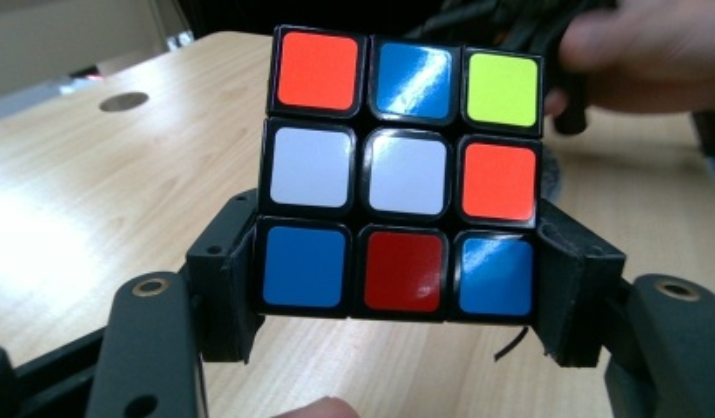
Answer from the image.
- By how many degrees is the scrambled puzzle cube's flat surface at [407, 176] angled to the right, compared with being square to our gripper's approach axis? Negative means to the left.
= 2
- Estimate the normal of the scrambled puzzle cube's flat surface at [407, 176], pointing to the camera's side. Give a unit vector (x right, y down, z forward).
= x=0.06, y=-0.02, z=-1.00
